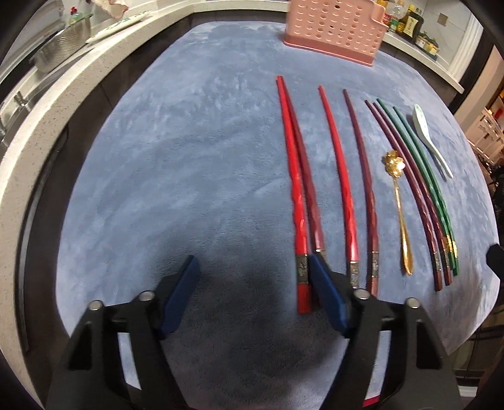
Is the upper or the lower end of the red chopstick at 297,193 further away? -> The upper end
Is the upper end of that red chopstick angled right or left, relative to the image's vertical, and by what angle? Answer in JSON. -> {"direction": "left", "degrees": 6}
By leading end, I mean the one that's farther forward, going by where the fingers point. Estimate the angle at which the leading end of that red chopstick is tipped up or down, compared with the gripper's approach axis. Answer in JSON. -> {"direction": "up", "degrees": 53}
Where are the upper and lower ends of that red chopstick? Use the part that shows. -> 279,75 and 302,313
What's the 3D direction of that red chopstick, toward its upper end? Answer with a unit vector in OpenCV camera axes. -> x=0.00, y=-0.93, z=0.38
